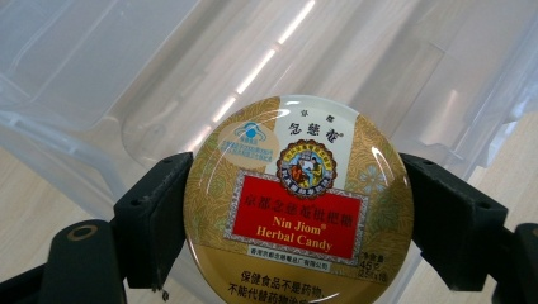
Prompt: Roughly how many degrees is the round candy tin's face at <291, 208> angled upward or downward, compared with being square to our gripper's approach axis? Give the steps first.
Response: Normal (right, down, forward): (-0.01, -0.08, -1.00)
Fingers: (0.00, -0.30, 0.95)
Result: Up by 22 degrees.

